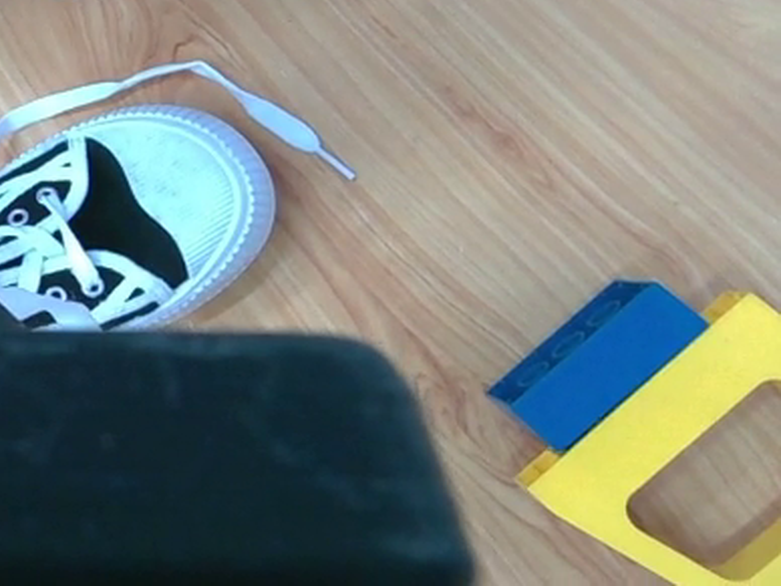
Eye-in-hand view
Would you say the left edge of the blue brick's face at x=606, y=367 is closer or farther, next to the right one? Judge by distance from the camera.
Closer
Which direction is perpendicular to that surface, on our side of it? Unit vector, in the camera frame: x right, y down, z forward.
[0.13, -0.01, -0.99]
